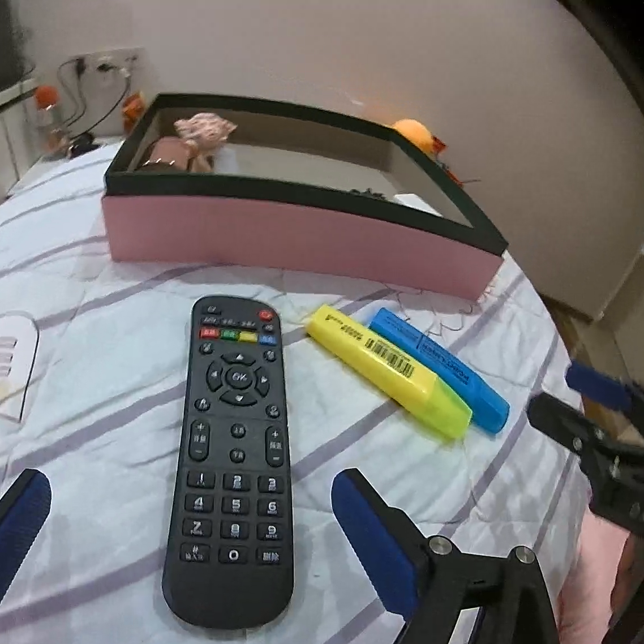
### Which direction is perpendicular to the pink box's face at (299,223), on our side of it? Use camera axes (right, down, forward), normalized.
[0.20, 0.70, -0.68]

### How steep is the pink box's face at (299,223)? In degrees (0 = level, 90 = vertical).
86 degrees.

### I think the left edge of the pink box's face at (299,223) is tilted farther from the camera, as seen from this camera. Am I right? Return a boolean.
False

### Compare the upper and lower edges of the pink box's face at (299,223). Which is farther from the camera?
The lower edge.

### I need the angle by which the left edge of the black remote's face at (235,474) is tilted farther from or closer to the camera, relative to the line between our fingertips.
1 degree closer to the camera.

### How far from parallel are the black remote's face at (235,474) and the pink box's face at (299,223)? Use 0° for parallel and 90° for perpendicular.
88 degrees.

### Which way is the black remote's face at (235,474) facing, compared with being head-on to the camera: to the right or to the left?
To the right.

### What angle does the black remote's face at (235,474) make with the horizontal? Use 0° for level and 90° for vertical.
2 degrees.

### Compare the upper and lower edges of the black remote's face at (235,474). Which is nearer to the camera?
The lower edge.

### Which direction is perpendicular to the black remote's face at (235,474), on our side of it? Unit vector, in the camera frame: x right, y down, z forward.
[0.31, -0.68, -0.66]

